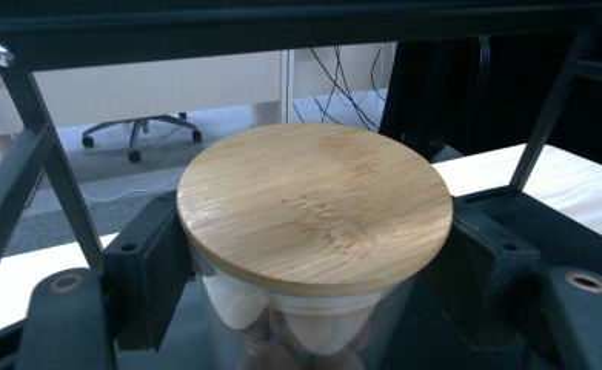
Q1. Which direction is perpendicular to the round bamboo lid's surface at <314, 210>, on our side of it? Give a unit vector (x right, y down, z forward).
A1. (0.06, -0.79, -0.62)

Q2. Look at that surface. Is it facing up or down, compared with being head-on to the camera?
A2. up

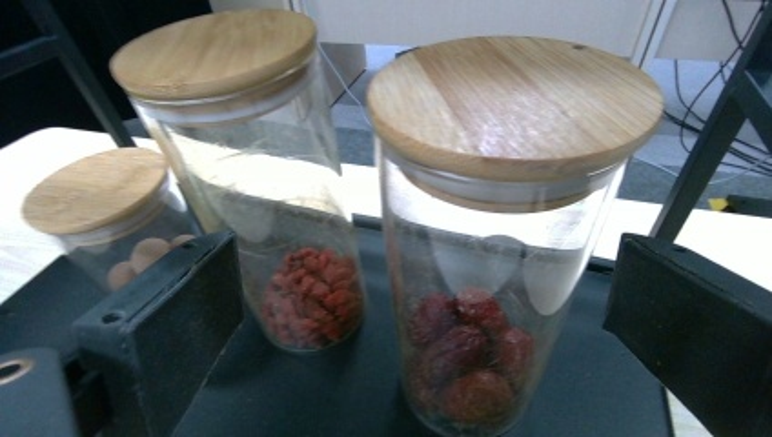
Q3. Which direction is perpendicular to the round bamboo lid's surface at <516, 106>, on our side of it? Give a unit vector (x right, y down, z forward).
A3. (-0.07, -0.72, -0.69)

